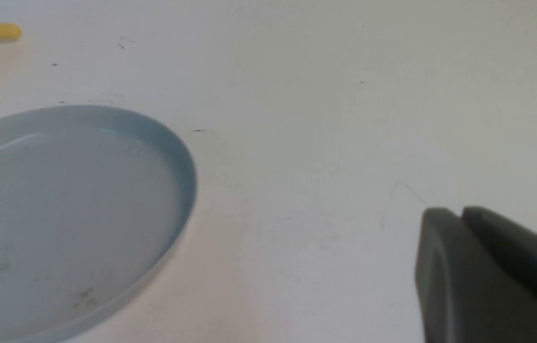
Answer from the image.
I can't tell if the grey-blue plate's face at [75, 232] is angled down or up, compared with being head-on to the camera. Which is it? Up
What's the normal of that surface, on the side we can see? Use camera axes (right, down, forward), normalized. x=0.03, y=-0.72, z=-0.70
